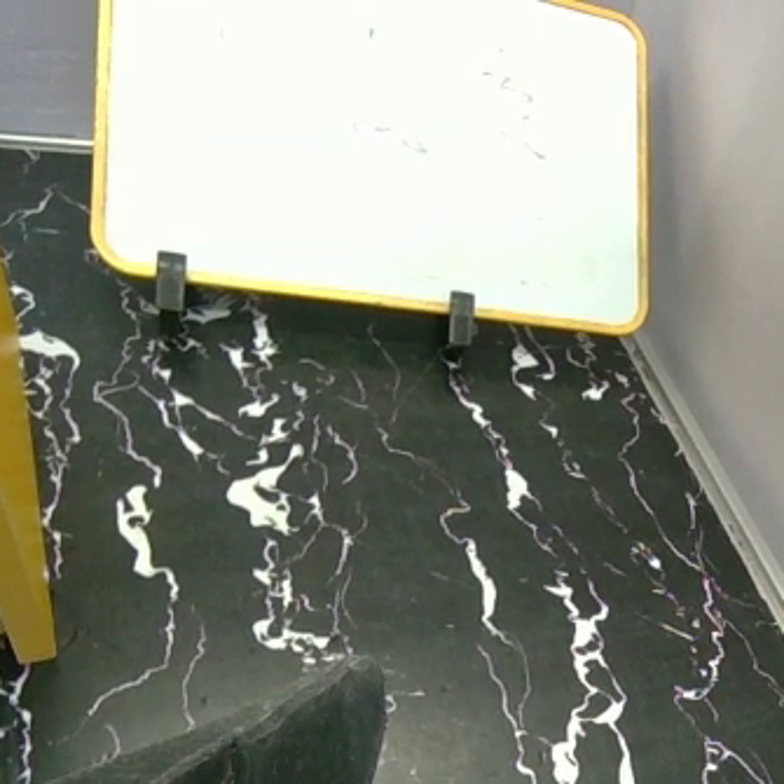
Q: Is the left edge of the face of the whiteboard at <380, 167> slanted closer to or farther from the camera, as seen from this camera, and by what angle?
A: Closer by 7°.
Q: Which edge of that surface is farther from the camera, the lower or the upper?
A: Upper.
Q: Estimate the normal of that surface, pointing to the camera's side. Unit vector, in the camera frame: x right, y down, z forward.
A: x=0.11, y=-0.24, z=-0.97
